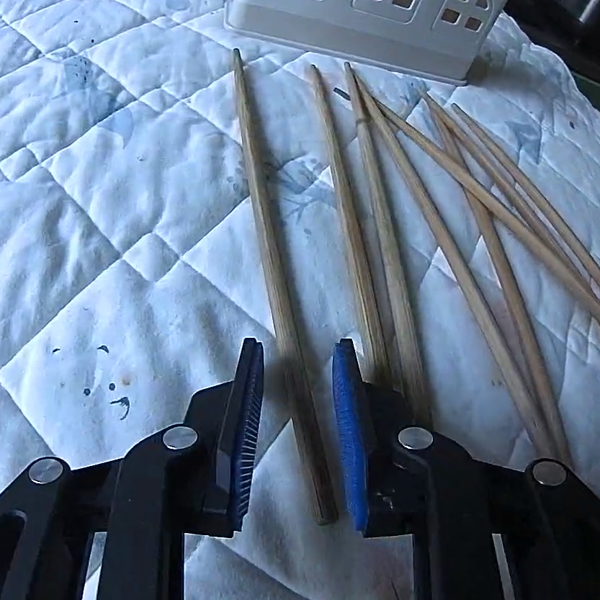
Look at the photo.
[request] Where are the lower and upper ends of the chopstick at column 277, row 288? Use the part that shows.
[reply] column 327, row 524 and column 233, row 49
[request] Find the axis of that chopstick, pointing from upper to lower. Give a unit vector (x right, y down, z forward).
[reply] x=0.19, y=0.87, z=-0.45
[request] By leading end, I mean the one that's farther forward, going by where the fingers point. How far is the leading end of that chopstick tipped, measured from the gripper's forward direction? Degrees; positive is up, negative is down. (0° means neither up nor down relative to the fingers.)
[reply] 39
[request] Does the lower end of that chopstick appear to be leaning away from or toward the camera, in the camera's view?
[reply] toward
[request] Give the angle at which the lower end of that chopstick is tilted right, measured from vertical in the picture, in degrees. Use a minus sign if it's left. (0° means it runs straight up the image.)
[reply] 11
